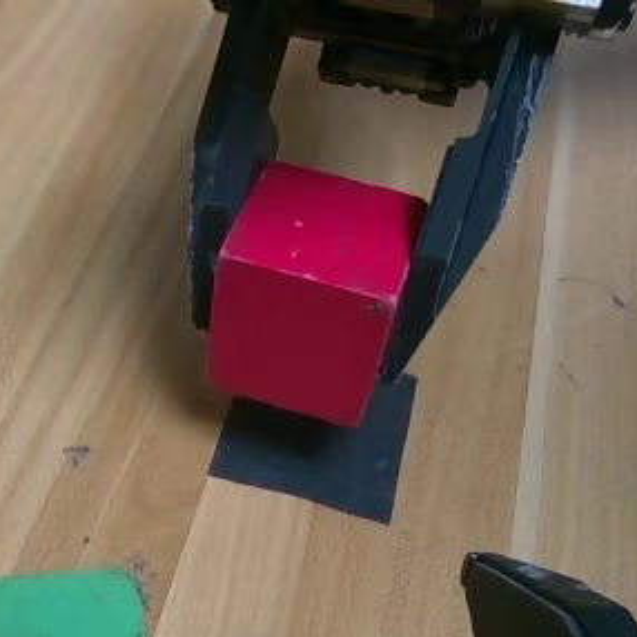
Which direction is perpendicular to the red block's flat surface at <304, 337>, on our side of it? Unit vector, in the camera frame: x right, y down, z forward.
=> [-0.23, 0.62, -0.75]
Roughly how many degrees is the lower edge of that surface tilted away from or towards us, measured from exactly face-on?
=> 41° away
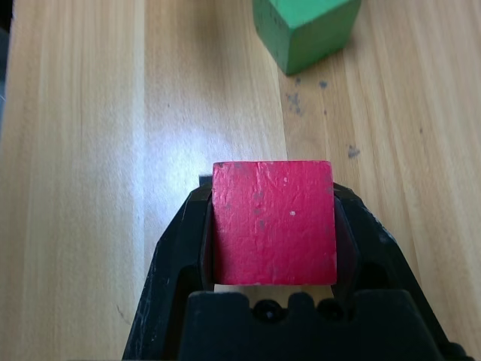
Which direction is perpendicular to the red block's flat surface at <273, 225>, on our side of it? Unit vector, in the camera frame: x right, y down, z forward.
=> [-0.02, -0.20, -0.98]
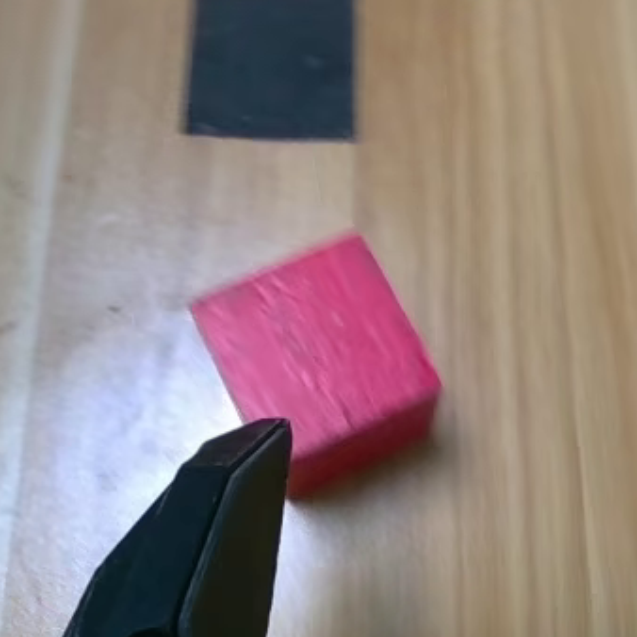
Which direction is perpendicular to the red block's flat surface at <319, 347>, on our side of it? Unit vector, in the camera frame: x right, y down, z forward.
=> [0.00, -0.39, -0.92]
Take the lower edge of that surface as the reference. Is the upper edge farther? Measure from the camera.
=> Yep
